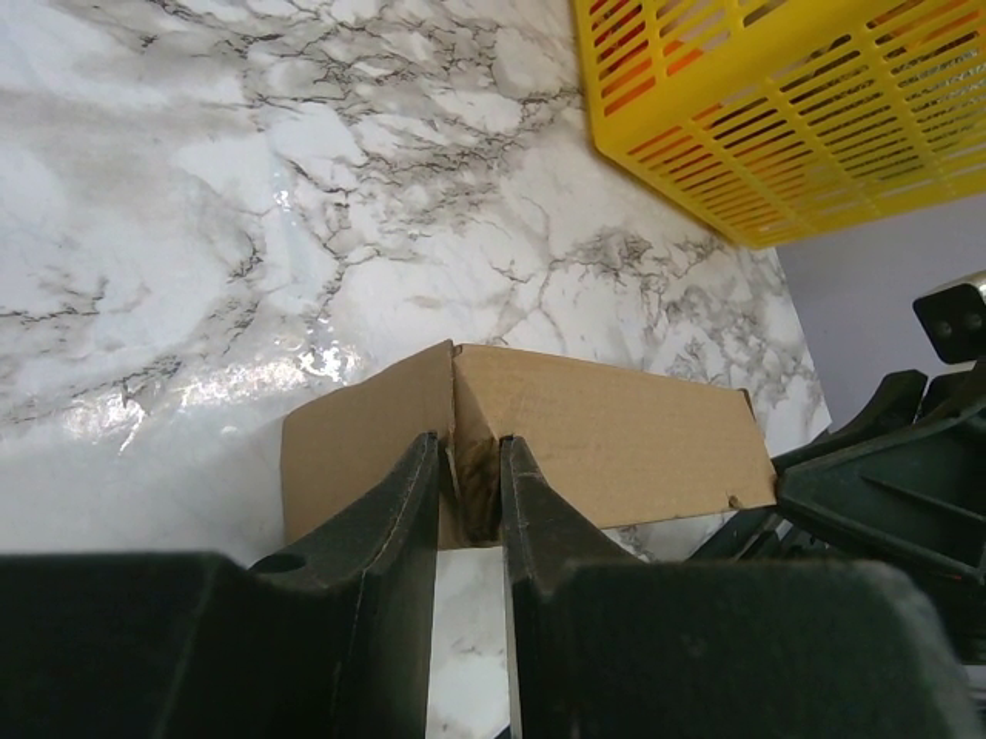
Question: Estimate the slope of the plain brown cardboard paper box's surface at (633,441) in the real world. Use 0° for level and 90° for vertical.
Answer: 7 degrees

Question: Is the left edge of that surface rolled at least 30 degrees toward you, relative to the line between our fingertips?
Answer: yes

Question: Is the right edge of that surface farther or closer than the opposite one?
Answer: farther

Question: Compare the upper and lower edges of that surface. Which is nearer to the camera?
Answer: the lower edge

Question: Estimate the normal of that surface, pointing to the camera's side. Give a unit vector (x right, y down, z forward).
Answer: (0.68, -0.36, -0.64)

